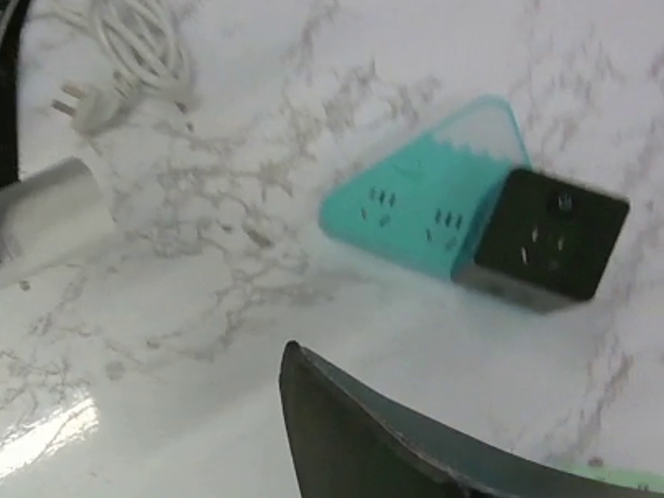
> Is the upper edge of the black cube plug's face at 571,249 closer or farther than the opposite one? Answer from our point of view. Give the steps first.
Normal (right, down, forward): (0.07, -0.22, -0.97)
Result: farther
